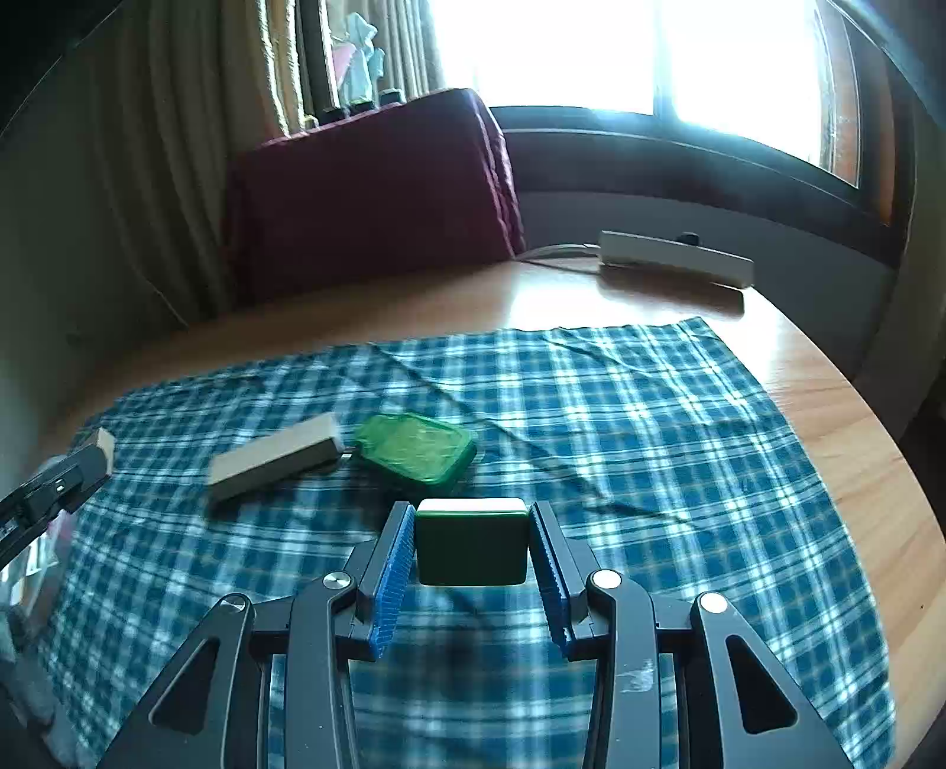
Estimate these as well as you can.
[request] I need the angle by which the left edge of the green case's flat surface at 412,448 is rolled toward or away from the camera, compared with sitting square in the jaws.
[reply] away by 7 degrees
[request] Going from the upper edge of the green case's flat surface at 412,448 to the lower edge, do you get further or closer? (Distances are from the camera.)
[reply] closer
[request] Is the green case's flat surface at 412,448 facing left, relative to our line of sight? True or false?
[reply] true
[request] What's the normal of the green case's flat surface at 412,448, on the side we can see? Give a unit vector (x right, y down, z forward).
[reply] x=-0.11, y=-0.78, z=-0.62
